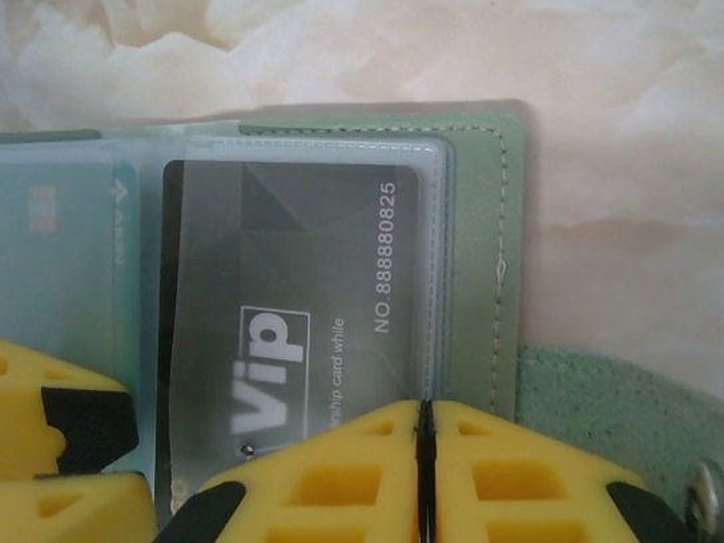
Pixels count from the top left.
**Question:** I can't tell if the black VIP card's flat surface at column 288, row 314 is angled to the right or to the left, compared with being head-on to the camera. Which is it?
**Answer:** to the left

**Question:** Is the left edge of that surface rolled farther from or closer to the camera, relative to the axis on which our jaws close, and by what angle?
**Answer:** 16° farther from the camera

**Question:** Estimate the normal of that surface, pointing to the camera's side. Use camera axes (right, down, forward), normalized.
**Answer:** [-0.38, 0.07, -0.92]

